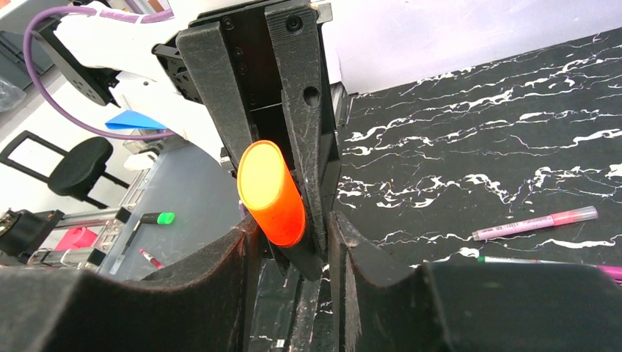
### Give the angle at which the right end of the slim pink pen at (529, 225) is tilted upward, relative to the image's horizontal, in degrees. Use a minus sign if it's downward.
12

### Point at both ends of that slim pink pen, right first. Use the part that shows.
(597, 211) and (472, 237)

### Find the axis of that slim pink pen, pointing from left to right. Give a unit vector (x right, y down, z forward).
[0.92, -0.27, -0.28]

